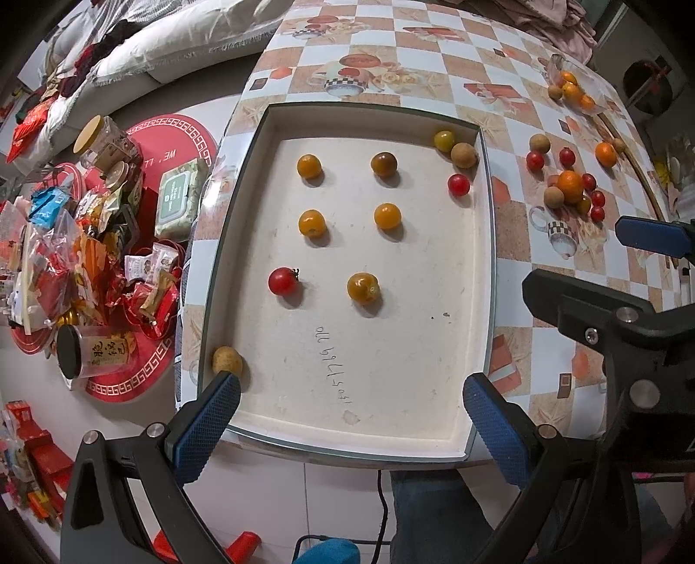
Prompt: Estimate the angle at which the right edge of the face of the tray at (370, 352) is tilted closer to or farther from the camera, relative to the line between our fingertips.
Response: 3° closer

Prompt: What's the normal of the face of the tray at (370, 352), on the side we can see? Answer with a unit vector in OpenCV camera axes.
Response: x=-0.04, y=-0.19, z=-0.98

